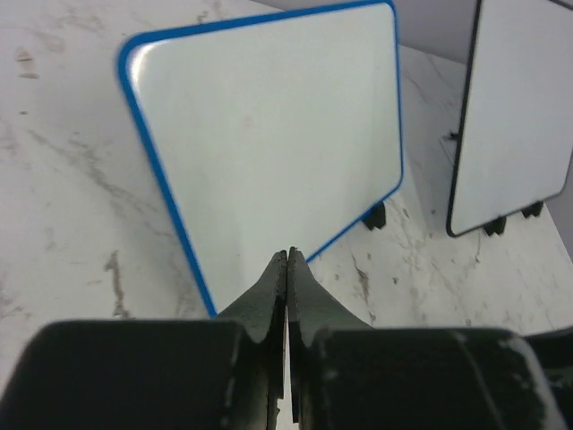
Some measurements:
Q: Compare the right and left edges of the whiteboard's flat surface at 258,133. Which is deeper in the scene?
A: Right.
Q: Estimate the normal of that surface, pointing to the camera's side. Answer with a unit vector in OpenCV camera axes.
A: x=0.69, y=0.21, z=-0.70
